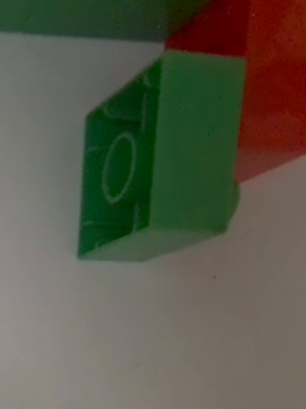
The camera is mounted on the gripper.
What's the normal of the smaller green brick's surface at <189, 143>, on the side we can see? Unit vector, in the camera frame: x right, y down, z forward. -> x=0.51, y=-0.21, z=-0.84
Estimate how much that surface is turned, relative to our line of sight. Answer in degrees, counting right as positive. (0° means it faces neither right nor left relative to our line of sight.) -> 33
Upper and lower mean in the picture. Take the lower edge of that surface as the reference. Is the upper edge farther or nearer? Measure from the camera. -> Farther.
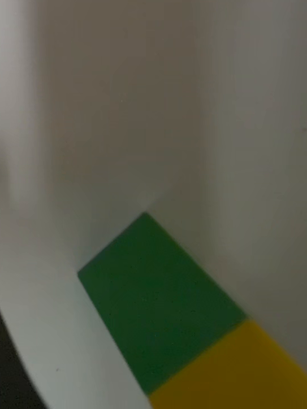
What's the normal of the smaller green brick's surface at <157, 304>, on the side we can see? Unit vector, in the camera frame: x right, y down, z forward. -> x=-0.47, y=-0.53, z=-0.70
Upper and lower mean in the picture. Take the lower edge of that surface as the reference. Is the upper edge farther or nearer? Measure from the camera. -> Farther.
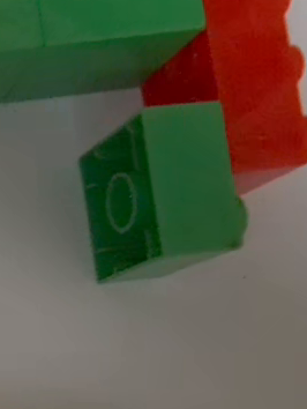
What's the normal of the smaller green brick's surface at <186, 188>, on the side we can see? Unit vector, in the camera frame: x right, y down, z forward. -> x=0.44, y=-0.27, z=-0.86
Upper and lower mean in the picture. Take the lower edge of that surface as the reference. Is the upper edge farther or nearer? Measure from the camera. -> Farther.
